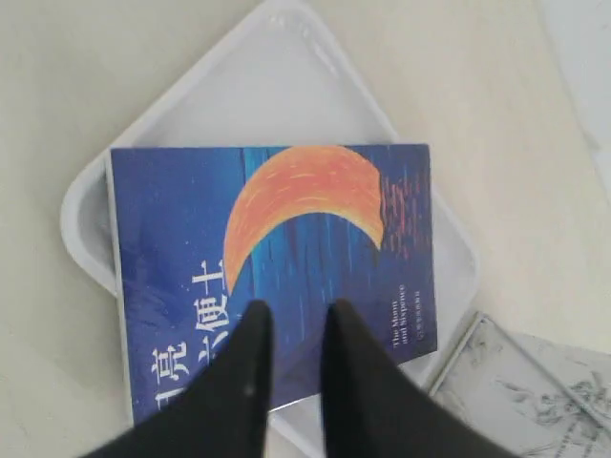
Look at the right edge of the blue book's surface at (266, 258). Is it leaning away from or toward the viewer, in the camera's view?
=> Away.
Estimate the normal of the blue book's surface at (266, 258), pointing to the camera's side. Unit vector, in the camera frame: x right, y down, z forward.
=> (0.57, 0.06, -0.82)
